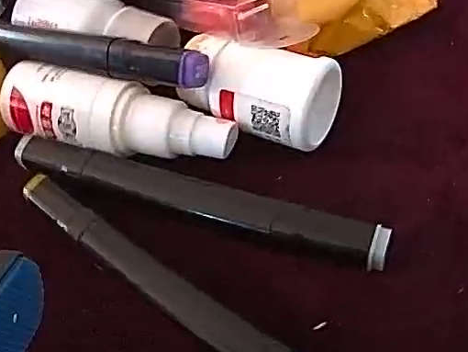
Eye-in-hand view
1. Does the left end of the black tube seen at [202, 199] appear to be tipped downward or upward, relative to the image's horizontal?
up
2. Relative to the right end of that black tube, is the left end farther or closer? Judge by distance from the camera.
farther
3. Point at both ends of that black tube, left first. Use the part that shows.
[18, 143] and [388, 247]
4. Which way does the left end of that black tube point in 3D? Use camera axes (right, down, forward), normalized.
[-0.91, -0.23, 0.34]
